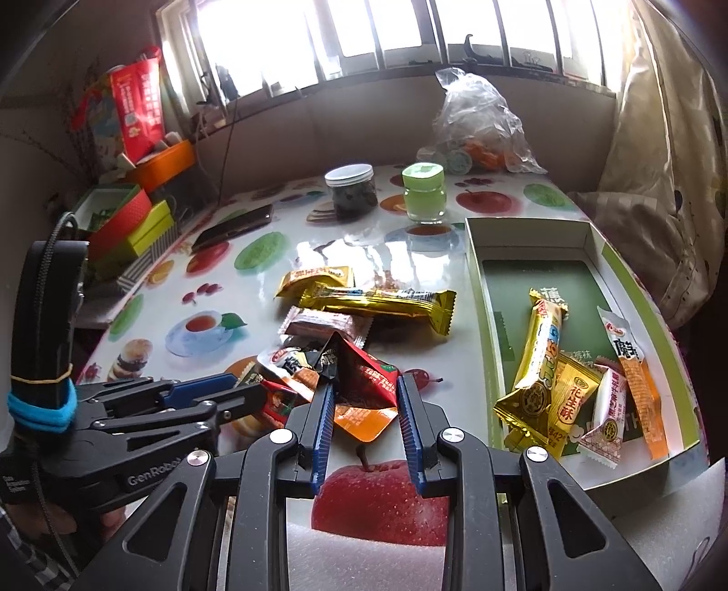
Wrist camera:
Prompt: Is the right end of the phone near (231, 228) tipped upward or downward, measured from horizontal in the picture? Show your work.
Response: Ends: right (274, 211); left (189, 247)
Result: Up.

